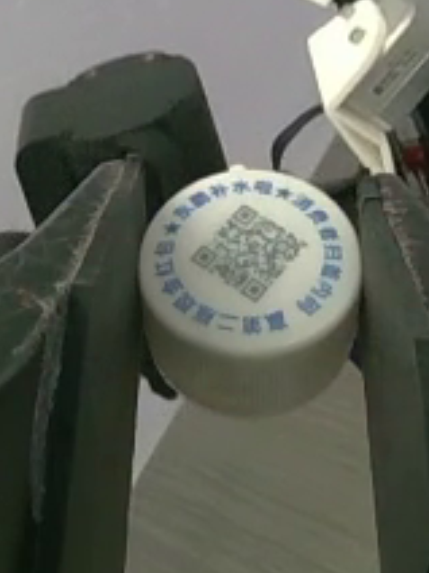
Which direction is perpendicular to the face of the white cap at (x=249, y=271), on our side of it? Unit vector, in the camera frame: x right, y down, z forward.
(-0.01, -0.56, -0.83)
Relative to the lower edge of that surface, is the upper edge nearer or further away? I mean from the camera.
Further away.
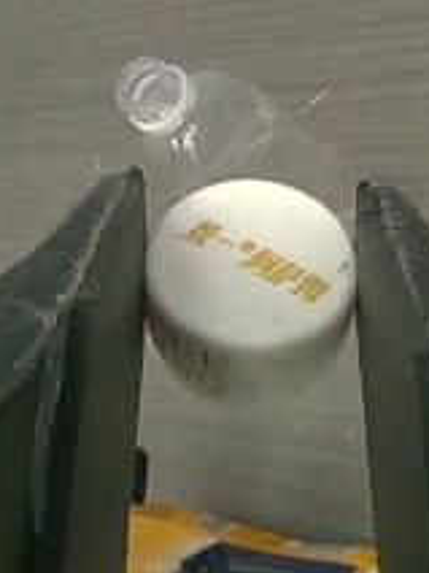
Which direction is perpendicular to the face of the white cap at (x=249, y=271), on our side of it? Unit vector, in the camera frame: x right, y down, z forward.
(0.00, -0.47, -0.88)
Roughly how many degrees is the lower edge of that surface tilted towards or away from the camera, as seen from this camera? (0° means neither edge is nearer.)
Towards by 29 degrees.
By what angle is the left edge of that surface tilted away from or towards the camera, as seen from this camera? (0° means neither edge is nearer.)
Towards by 2 degrees.
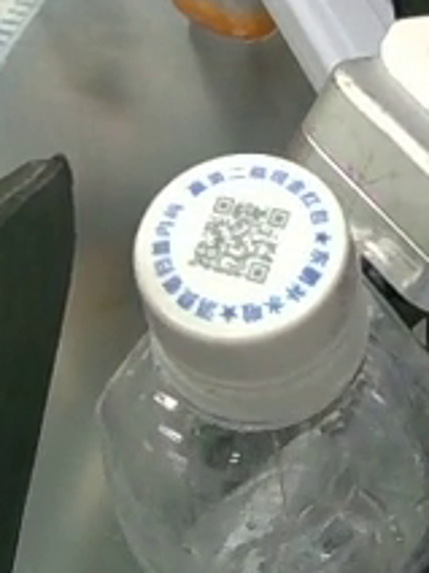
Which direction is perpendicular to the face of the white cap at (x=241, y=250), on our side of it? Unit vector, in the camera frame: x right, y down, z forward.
(-0.16, -0.43, -0.89)
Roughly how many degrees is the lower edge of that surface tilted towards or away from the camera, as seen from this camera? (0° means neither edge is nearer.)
Towards by 27 degrees.
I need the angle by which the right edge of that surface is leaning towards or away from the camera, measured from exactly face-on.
Towards by 9 degrees.
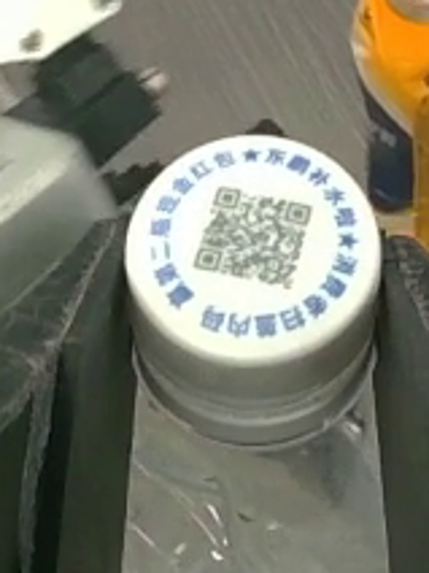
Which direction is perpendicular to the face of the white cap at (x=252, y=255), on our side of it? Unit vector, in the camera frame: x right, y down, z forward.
(-0.06, -0.40, -0.91)
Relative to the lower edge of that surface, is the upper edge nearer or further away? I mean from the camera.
Further away.
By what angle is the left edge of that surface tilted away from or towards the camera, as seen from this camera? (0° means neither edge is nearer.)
Away by 2 degrees.
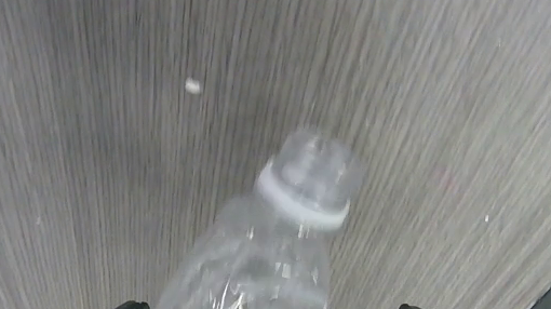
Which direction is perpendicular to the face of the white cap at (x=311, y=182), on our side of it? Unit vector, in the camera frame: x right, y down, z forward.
(0.07, 0.41, -0.91)
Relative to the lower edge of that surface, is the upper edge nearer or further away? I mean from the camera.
Nearer.
